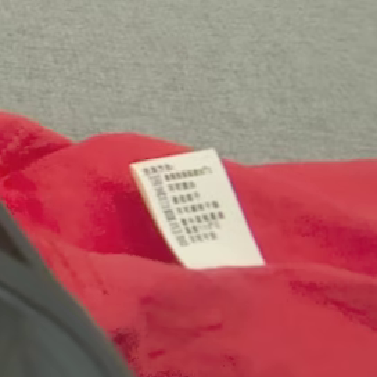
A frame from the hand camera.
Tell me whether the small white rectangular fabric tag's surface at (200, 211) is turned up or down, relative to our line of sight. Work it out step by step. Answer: Normal (right, down, forward): (0.59, -0.34, -0.74)
Result: Up
